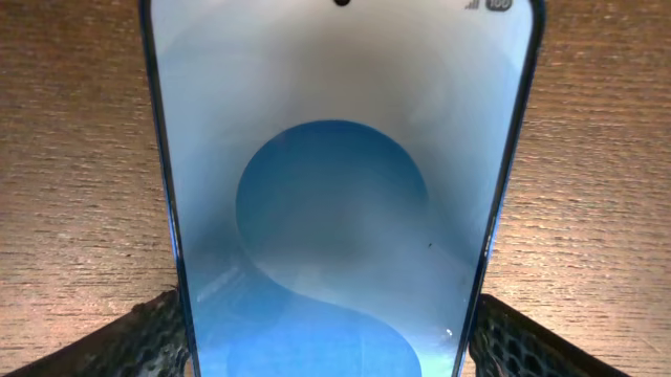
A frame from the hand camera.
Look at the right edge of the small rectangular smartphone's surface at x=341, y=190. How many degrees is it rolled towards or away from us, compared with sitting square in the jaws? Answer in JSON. {"direction": "away", "degrees": 1}
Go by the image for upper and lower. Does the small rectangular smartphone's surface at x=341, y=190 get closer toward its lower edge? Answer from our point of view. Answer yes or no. no
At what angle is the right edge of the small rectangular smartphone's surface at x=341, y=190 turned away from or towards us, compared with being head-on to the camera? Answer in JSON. {"direction": "away", "degrees": 2}
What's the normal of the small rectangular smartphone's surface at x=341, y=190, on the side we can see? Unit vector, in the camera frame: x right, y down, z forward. [0.01, 0.34, -0.94]
